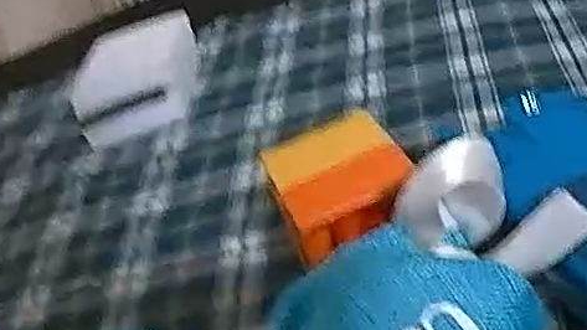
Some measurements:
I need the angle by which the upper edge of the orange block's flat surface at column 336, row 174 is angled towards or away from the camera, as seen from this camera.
away by 54°
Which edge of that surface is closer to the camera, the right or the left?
right
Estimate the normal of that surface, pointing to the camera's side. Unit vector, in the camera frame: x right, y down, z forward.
(-0.28, -0.79, -0.55)
